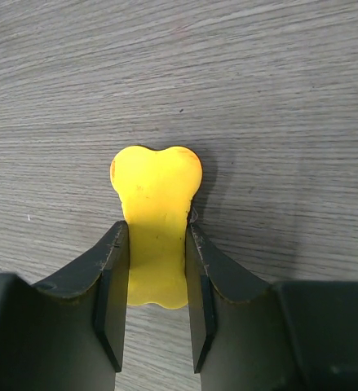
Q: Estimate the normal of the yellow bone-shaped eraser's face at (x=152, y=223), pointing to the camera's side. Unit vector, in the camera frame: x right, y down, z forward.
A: x=0.05, y=0.20, z=-0.98
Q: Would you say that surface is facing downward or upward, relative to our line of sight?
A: downward
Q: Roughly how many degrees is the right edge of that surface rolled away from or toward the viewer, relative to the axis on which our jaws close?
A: away from the viewer by 1 degree
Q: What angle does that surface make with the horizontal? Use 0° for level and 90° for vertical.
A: 32 degrees
